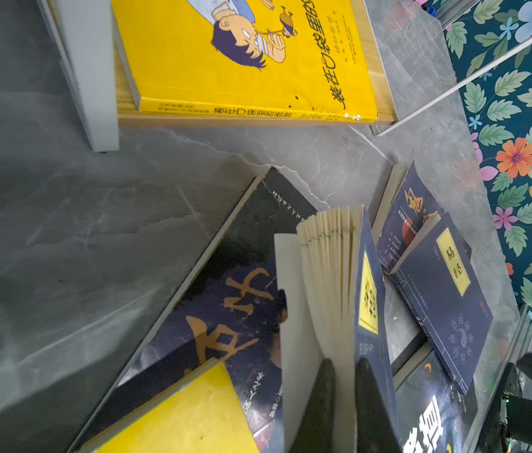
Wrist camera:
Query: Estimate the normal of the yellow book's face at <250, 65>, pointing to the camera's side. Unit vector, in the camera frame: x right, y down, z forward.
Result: (0.44, -0.14, -0.89)
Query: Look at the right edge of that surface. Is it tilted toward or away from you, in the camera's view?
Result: away
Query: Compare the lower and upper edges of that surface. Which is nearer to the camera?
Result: lower
